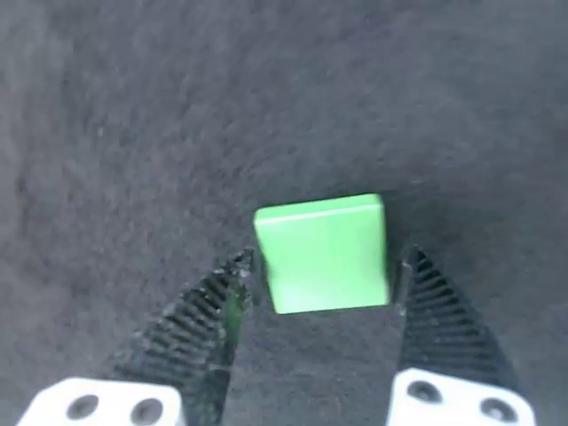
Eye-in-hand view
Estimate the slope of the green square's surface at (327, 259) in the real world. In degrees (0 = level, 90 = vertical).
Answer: 2°.
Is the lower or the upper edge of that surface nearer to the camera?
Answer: Upper.
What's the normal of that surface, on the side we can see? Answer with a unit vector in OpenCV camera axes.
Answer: x=-0.02, y=0.45, z=-0.89
